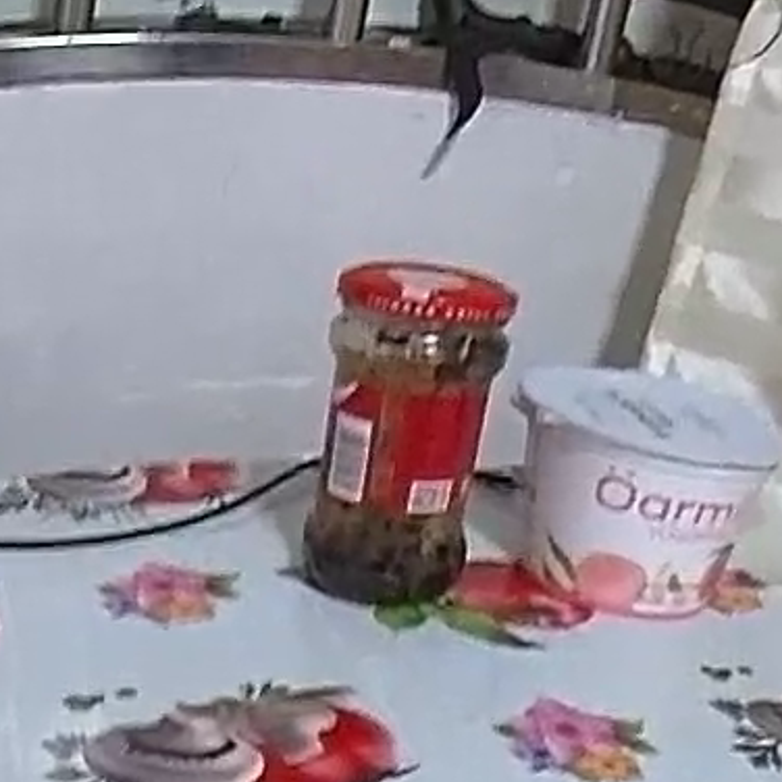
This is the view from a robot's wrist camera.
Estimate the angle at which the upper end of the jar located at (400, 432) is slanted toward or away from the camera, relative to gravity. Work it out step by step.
Ends: upper (426, 262); lower (377, 605)
Axis, lower to upper (right, down, forward): [0.11, -0.94, -0.31]
Up: [0.13, -0.95, -0.28]
Result: 2 degrees toward
